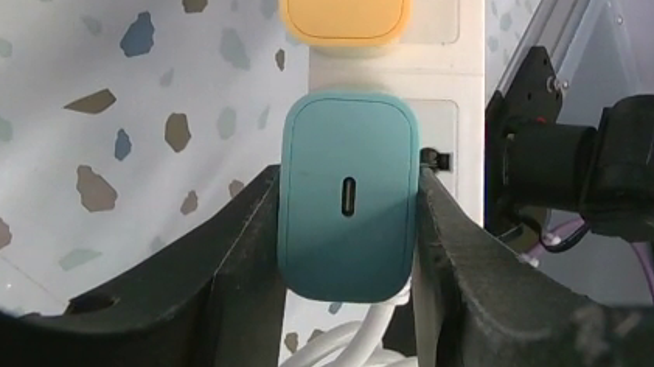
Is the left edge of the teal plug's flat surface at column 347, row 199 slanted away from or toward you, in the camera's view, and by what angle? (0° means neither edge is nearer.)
0°
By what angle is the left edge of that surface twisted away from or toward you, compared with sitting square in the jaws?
Toward me by 2°
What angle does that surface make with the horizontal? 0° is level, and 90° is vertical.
48°
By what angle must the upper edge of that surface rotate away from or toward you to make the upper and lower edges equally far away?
Turn it away from me by 9°
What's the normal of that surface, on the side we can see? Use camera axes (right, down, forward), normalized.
[-0.04, 0.14, -0.99]
